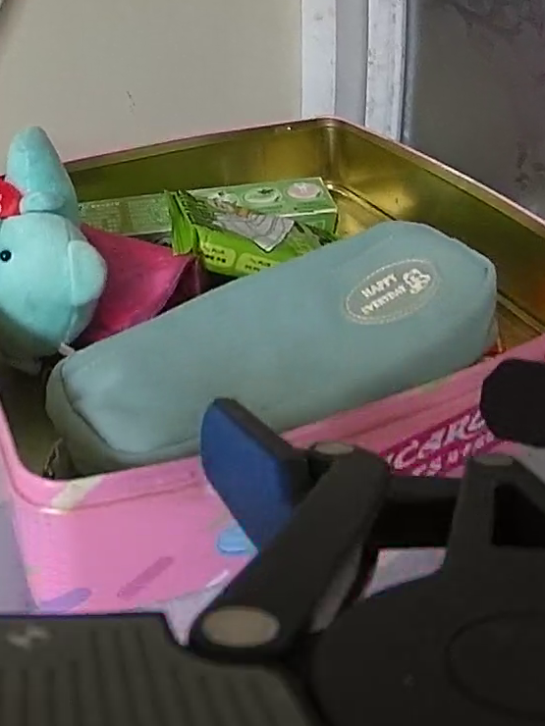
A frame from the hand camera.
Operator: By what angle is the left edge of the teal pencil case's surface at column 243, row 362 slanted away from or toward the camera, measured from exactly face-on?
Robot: Toward the camera by 4°
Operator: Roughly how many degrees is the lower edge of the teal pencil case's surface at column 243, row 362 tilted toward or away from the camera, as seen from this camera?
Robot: Toward the camera by 48°
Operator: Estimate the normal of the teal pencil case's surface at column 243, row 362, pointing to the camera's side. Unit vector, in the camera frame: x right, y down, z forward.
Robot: [0.07, -0.75, -0.66]
